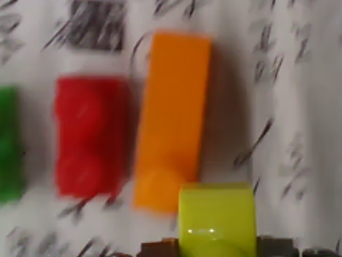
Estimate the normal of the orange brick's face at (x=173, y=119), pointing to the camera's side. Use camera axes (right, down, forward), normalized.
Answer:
[0.07, -0.11, -0.99]
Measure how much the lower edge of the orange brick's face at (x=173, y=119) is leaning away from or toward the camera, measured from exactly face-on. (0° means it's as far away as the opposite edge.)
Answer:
7° toward
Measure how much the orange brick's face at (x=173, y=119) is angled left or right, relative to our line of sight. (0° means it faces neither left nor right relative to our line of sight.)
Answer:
4° right
